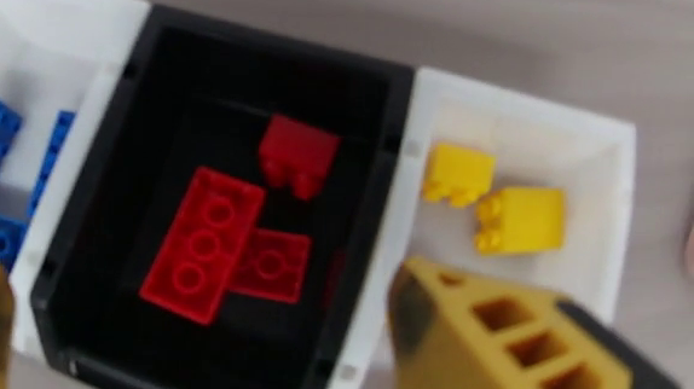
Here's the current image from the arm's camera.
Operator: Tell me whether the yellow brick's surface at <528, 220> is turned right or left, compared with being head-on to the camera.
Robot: Right.
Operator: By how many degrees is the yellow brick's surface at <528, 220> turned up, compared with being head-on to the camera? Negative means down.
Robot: 6
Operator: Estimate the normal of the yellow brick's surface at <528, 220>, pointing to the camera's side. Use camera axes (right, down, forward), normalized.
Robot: [0.12, -0.14, -0.98]
